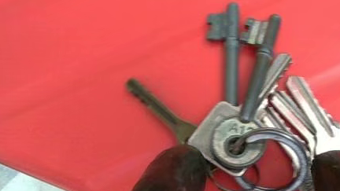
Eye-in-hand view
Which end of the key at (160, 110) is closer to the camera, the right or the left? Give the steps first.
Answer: Ends: left (128, 81); right (191, 137)
Axis, right to left (right, down, forward): (-0.68, -0.60, 0.43)
Result: the right end
